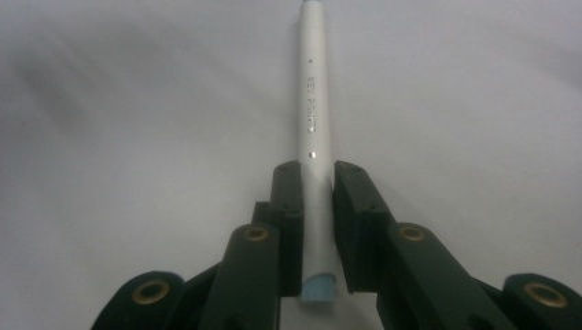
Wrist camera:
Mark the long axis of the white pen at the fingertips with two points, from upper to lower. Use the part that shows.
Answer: x=310, y=0 and x=321, y=300
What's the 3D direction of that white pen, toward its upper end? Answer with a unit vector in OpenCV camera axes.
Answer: [0.01, -0.87, 0.50]
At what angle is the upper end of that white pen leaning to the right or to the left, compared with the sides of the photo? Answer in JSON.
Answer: {"direction": "left", "degrees": 2}
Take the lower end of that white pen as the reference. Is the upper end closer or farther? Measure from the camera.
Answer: Farther.
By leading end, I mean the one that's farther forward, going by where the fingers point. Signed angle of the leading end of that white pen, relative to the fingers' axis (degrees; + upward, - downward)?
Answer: 42
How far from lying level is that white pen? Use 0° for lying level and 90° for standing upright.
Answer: 2°.
